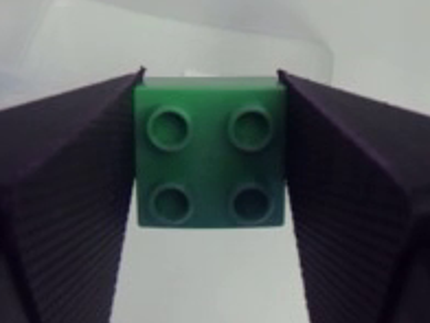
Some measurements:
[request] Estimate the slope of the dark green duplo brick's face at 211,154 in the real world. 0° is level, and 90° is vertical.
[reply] 41 deg.
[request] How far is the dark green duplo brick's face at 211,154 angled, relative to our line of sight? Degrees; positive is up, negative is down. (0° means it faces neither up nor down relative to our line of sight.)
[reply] -23
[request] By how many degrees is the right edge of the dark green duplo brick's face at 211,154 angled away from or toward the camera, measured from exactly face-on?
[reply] Toward by 1 deg.
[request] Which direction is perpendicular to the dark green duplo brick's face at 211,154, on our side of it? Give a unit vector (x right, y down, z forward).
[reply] [-0.01, 0.40, -0.92]
